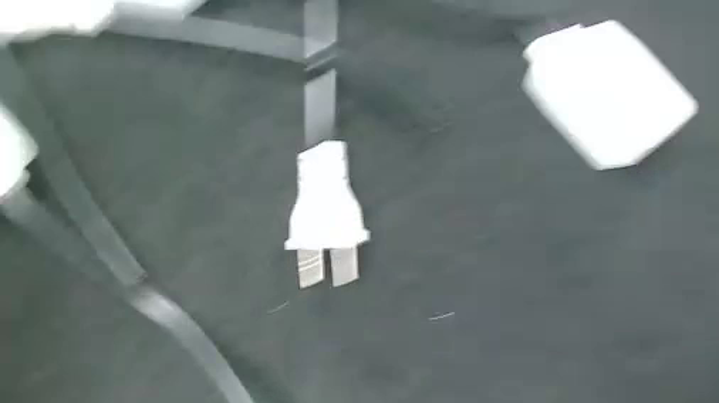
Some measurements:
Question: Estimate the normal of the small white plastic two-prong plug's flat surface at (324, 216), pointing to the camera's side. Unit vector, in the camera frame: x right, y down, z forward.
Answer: [-0.04, -0.17, -0.99]

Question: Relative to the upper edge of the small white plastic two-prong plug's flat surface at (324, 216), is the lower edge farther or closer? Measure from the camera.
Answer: Closer.

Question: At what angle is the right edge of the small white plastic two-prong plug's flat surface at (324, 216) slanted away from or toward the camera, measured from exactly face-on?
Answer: Toward by 5°.

